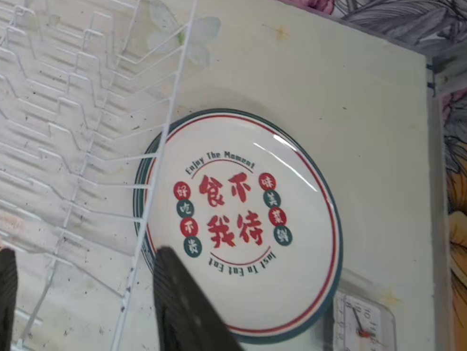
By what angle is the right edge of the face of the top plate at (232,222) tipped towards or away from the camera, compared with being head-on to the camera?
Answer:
25 degrees away
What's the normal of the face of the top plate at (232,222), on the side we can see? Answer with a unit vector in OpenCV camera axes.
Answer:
x=0.43, y=-0.18, z=-0.89
